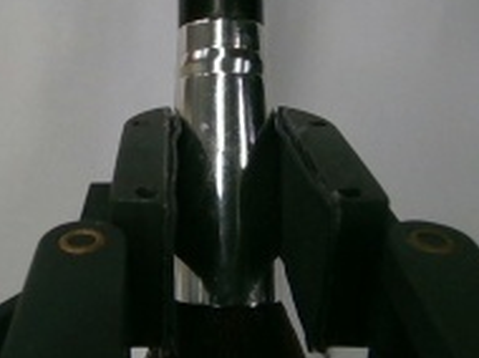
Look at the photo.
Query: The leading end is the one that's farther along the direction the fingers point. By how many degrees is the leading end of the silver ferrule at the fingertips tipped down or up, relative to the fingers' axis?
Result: up by 68°
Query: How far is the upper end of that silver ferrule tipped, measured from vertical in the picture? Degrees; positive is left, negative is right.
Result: -1
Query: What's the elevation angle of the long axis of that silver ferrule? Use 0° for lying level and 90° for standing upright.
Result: 4°
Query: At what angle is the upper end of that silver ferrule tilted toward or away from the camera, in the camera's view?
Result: 0°
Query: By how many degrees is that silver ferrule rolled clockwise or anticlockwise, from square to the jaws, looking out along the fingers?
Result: clockwise by 2°
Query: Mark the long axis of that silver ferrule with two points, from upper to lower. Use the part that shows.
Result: column 223, row 18 and column 216, row 304
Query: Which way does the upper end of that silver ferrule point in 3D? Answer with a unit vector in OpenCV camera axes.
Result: x=0.03, y=-1.00, z=-0.03
